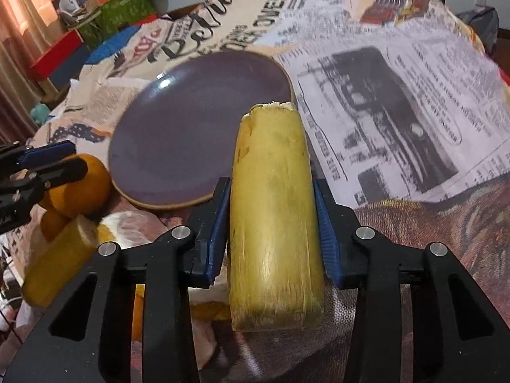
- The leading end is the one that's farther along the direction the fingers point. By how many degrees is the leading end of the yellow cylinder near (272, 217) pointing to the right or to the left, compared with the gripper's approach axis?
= 4° left
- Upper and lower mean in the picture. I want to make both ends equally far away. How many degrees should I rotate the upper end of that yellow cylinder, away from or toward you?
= turn it 23° toward me
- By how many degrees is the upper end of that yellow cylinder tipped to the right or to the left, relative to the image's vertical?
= 4° left
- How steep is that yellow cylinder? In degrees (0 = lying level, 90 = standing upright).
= 5°
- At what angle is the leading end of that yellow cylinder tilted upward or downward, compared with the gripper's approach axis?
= 35° up
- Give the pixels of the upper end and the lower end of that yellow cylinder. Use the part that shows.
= (265, 103) and (280, 329)
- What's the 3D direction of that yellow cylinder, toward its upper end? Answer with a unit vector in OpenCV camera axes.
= (-0.02, -0.91, 0.42)
